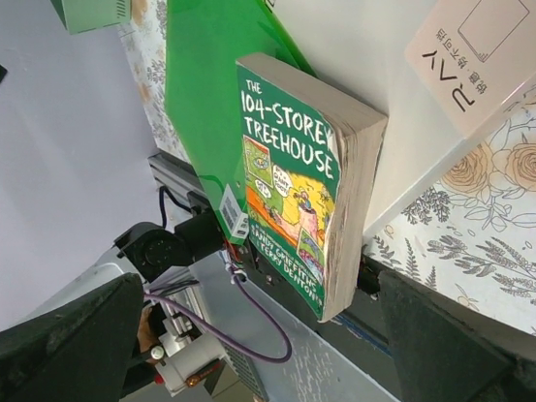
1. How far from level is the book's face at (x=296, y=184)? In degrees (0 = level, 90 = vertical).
1°
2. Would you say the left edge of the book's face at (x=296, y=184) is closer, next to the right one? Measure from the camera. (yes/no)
no
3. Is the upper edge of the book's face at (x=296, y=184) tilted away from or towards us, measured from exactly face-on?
towards us
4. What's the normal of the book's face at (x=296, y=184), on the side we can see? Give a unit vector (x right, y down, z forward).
[-0.82, 0.39, -0.41]
